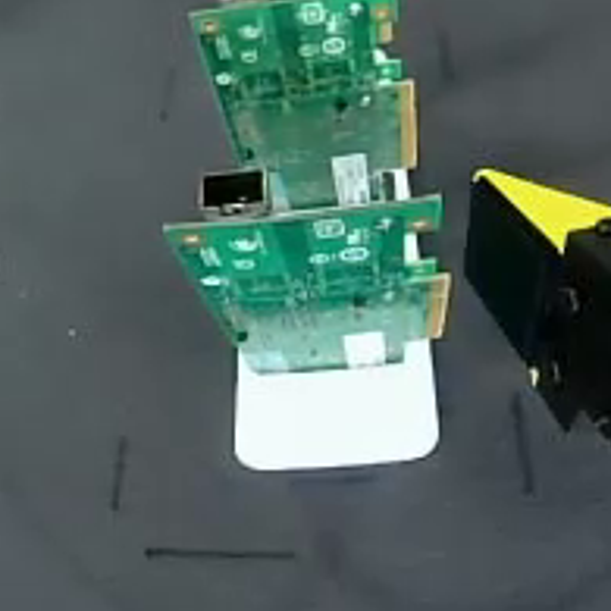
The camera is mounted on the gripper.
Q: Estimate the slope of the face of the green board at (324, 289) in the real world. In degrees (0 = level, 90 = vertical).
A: 90°
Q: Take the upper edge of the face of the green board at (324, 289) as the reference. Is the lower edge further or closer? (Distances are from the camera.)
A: Further
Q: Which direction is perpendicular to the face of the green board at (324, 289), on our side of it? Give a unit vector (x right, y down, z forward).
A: [0.04, 0.92, -0.39]
